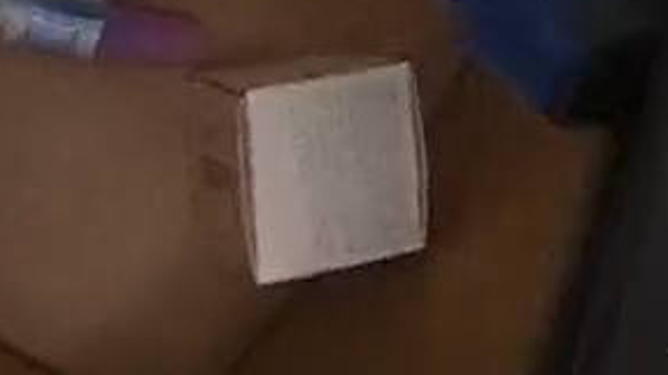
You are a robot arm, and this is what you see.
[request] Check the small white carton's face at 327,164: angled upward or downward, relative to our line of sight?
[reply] down
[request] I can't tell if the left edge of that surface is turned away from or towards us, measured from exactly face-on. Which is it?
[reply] towards
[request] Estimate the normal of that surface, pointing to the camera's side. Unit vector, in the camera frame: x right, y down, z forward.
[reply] [0.26, 0.16, -0.95]
